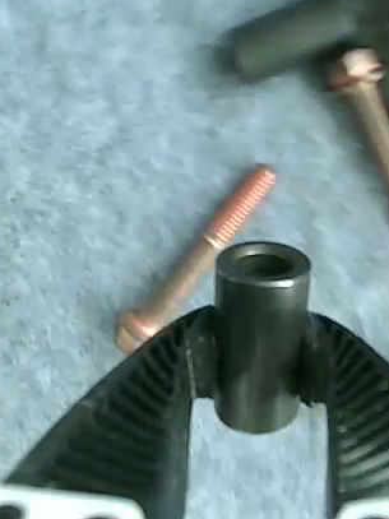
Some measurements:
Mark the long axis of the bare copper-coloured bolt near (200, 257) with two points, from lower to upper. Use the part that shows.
(126, 353) and (269, 167)
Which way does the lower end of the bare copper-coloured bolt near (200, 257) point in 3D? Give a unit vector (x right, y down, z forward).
(-0.59, 0.78, 0.20)
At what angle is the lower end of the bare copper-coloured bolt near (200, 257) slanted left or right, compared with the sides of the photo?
left by 38 degrees
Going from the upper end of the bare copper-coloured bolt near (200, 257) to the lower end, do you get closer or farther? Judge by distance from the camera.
farther
